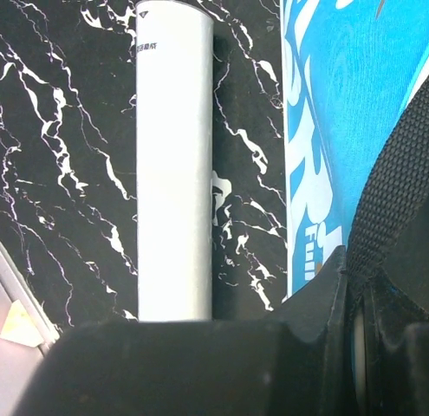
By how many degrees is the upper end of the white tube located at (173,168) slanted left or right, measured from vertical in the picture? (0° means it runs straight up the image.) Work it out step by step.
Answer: Ends: upper (171,1); lower (177,322)
Result: left by 1°
